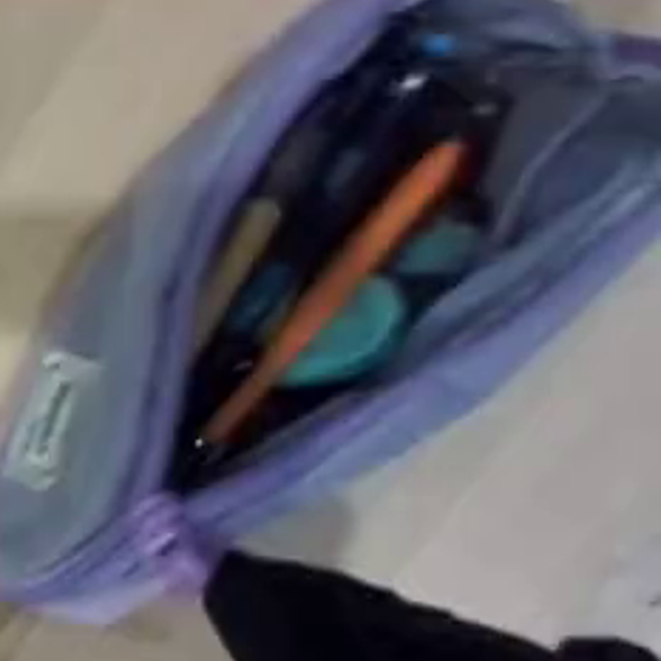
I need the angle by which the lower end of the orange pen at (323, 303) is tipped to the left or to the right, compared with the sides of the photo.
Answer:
40 degrees to the left.
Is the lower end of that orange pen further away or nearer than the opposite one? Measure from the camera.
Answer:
Nearer.
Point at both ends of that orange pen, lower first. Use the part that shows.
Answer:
(205, 445) and (459, 139)
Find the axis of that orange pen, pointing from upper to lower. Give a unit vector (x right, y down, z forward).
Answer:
(-0.56, 0.77, -0.30)
